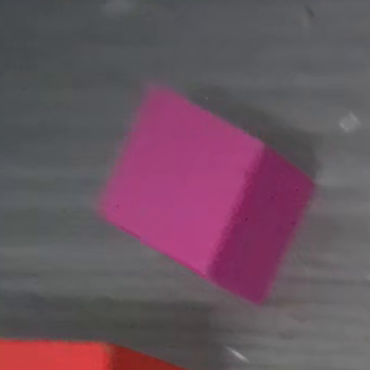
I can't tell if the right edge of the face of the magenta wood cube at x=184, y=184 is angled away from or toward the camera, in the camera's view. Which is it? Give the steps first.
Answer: Normal (right, down, forward): [-0.65, -0.38, -0.66]
Result: Toward.
